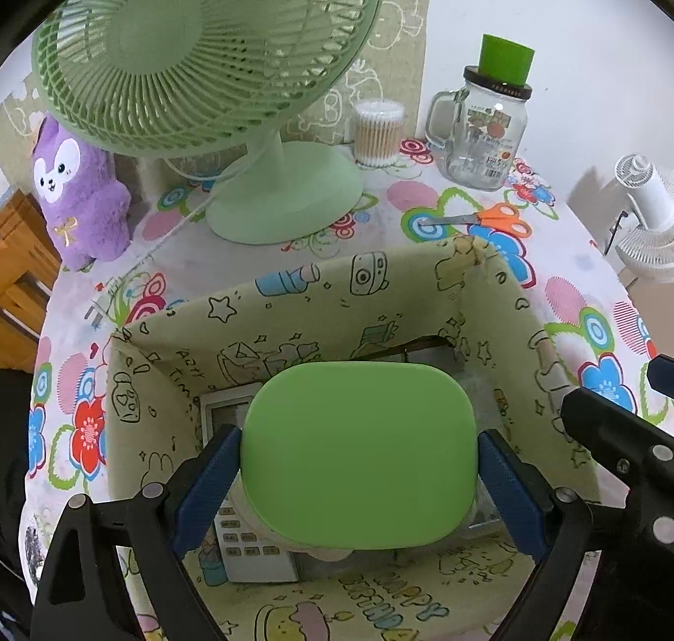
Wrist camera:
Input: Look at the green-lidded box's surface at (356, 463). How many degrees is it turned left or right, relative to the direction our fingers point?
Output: Left by 2 degrees.
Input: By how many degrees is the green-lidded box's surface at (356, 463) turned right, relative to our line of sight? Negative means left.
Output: -1
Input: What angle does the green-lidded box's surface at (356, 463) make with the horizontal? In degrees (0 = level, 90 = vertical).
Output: 4 degrees.
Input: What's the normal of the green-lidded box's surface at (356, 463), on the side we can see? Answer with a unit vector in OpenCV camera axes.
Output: x=-0.07, y=-0.42, z=-0.90
